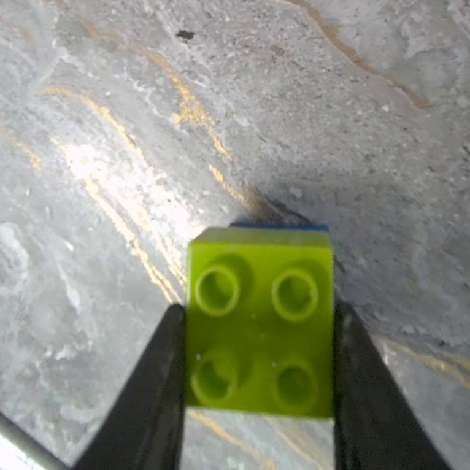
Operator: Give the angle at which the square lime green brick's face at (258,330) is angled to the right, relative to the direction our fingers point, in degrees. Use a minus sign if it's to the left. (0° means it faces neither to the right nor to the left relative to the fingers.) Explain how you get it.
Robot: Normal (right, down, forward): x=-0.15, y=0.17, z=-0.97
Fingers: x=0.06, y=-0.70, z=0.72
Result: -5
